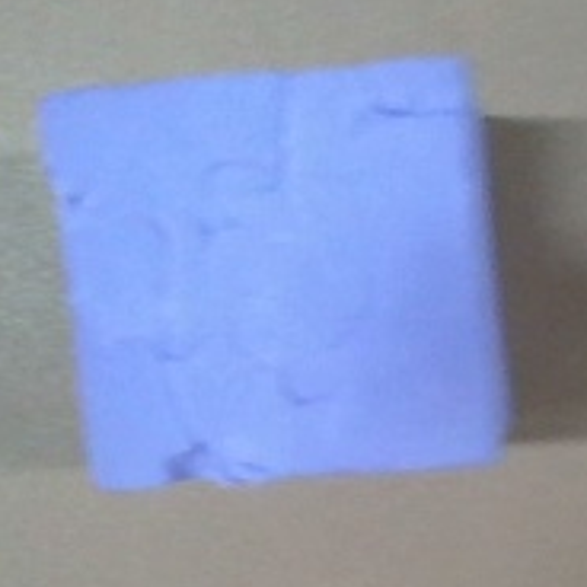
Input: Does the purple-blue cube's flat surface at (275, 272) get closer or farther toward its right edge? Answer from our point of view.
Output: Closer
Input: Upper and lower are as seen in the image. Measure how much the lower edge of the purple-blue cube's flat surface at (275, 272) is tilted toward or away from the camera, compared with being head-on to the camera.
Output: Away from the camera by 1 degree
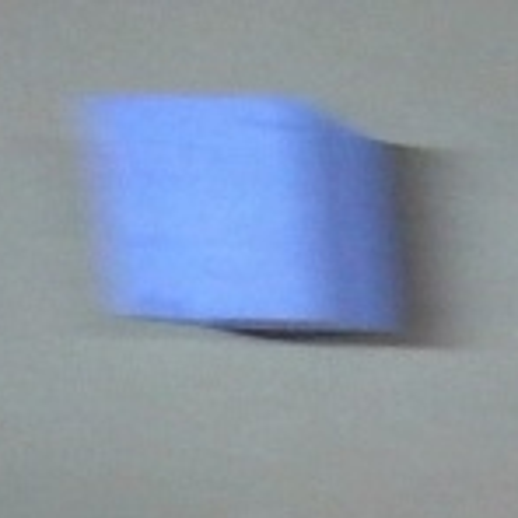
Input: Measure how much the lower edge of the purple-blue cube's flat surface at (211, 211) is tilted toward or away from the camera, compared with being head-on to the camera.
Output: Toward the camera by 5 degrees
